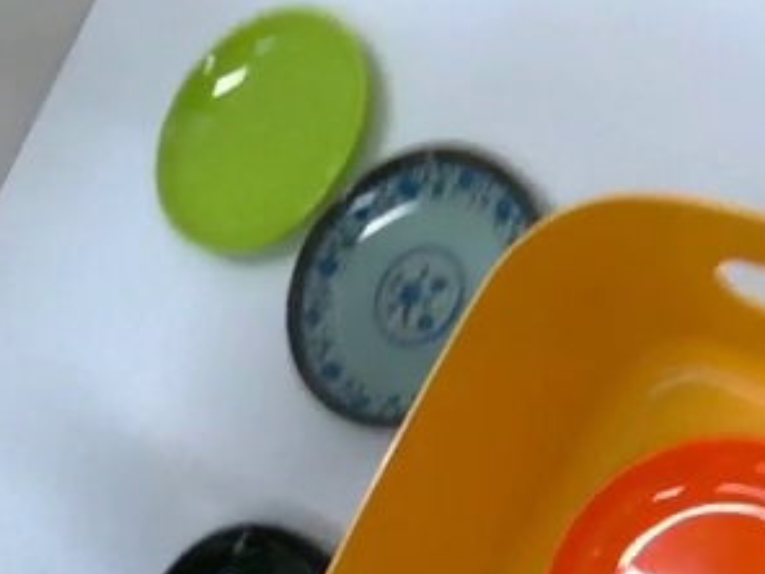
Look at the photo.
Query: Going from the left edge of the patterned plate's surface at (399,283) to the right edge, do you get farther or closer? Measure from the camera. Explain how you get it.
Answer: Normal (right, down, forward): [-0.52, -0.37, -0.77]
Result: Closer.
